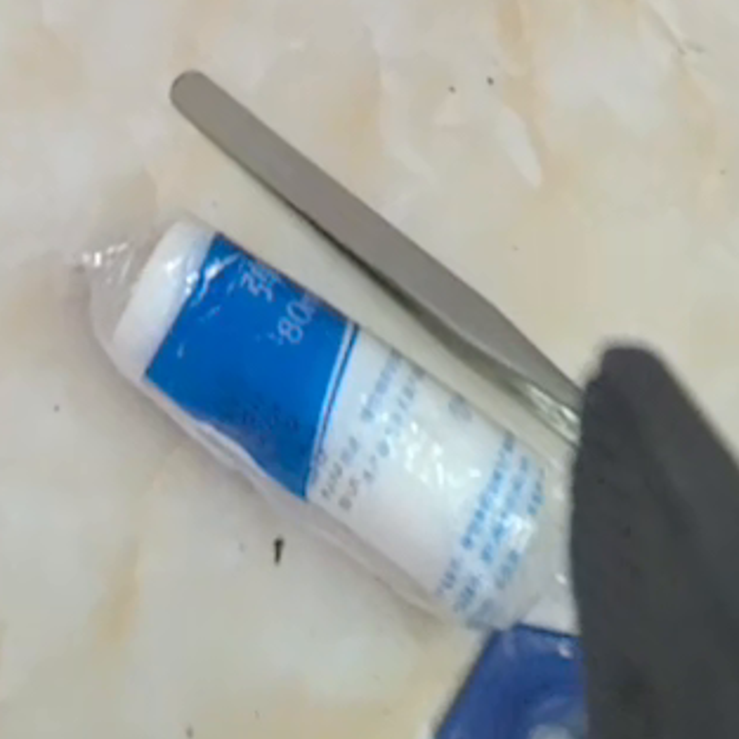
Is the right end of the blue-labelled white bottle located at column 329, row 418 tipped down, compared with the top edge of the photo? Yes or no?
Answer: yes
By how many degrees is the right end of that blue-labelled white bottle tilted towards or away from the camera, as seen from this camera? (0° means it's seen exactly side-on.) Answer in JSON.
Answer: {"direction": "none", "degrees": 0}
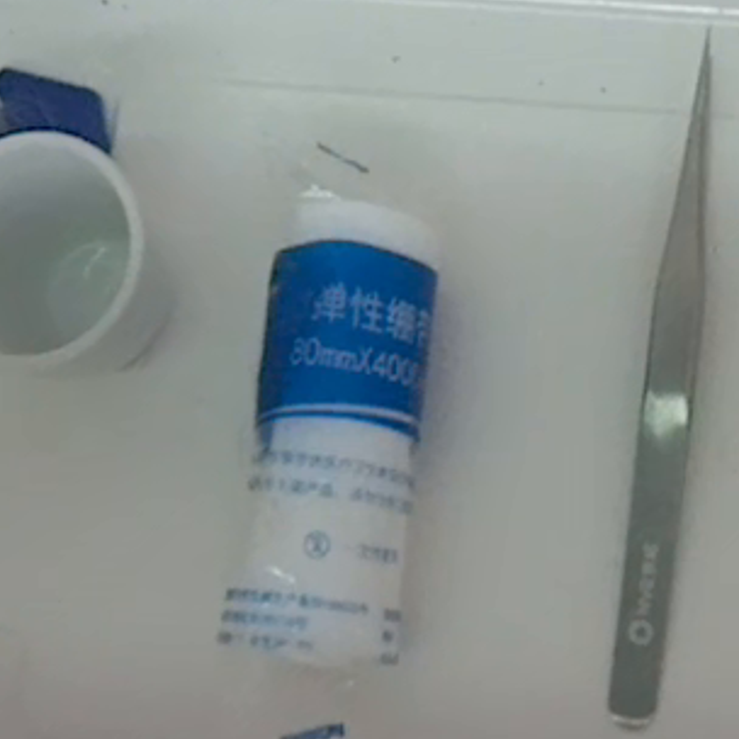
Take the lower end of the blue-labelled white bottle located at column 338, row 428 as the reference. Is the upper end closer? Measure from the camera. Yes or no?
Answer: no
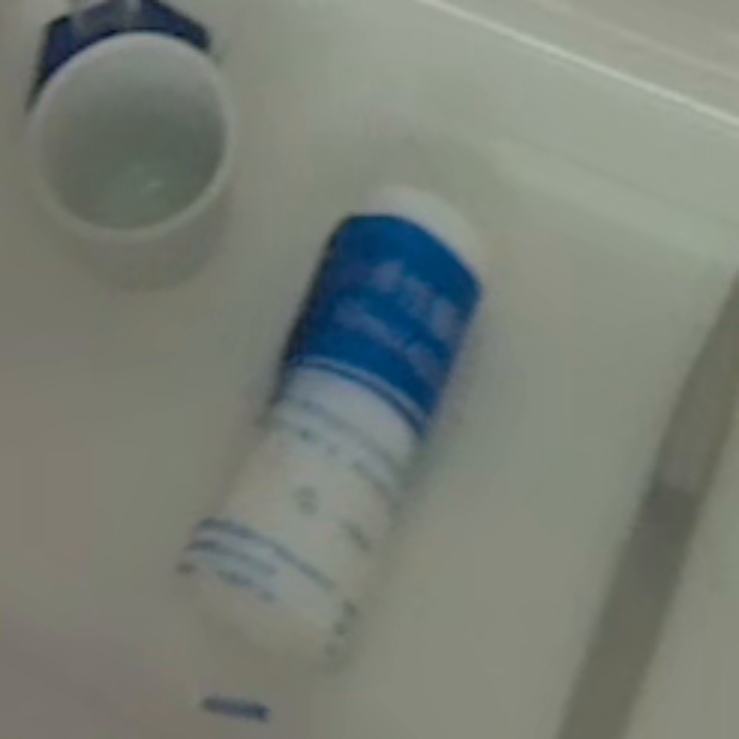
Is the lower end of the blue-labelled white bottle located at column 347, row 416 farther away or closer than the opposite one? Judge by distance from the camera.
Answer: closer
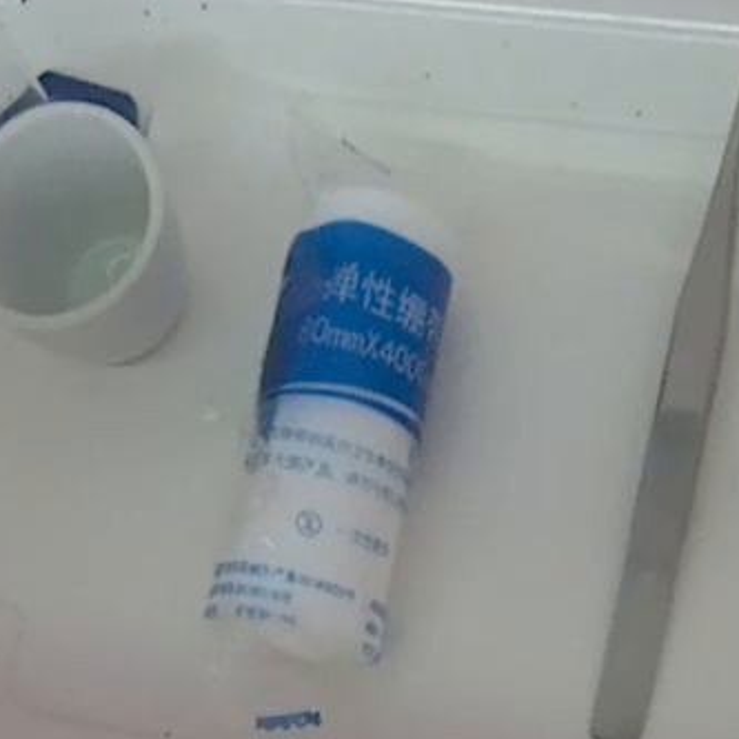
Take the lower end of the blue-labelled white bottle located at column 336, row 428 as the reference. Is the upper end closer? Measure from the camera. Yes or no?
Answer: no
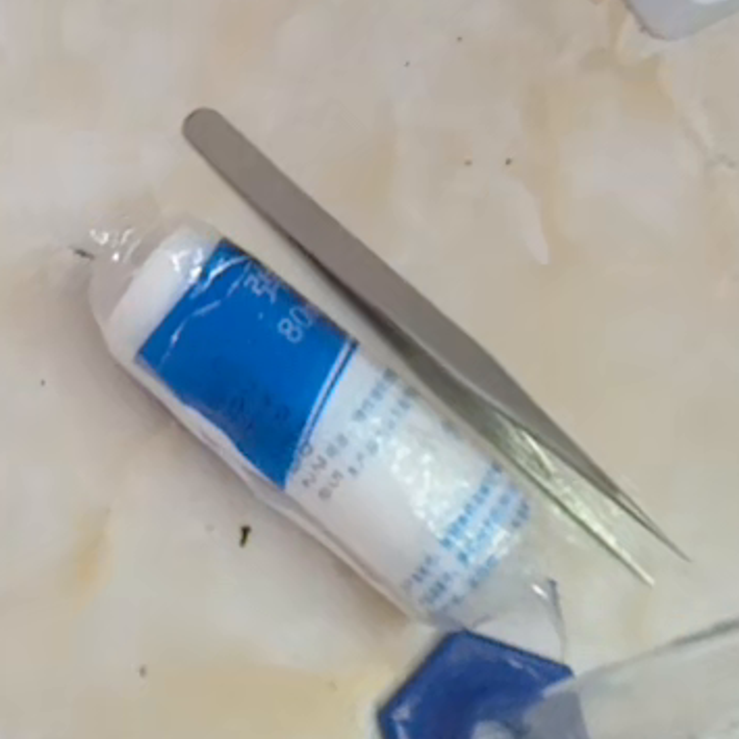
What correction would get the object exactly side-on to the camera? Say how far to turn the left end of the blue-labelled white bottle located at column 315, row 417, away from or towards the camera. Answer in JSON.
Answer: {"turn": "towards", "degrees": 2}
